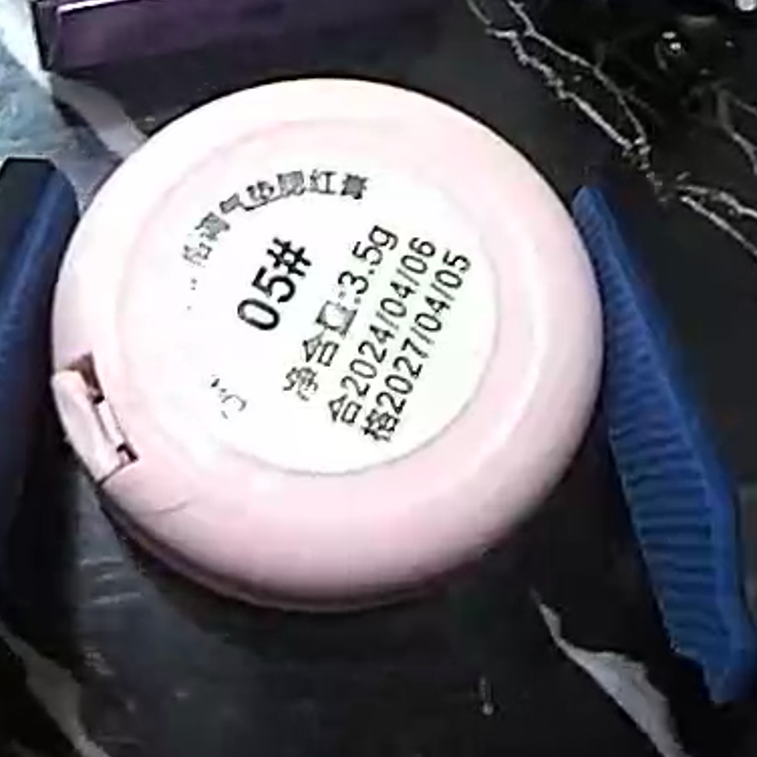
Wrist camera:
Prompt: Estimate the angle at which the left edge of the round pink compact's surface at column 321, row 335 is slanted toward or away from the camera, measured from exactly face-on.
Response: toward the camera by 3°

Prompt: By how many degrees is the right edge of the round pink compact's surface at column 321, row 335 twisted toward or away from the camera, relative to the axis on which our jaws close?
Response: away from the camera by 2°

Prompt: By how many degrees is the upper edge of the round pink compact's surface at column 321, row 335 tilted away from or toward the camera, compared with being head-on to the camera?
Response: away from the camera by 17°

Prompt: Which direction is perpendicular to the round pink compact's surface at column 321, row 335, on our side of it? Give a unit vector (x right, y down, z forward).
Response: (0.10, -0.25, -0.96)

